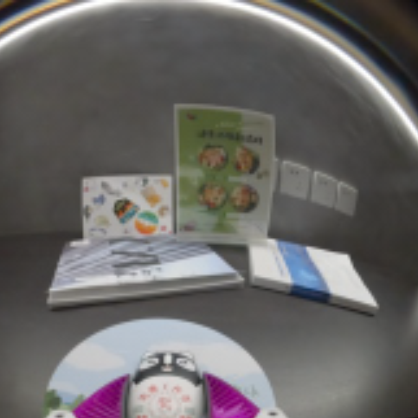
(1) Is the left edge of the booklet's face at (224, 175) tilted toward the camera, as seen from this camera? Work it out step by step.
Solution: Normal (right, down, forward): [0.10, 0.20, -0.97]
Result: Yes.
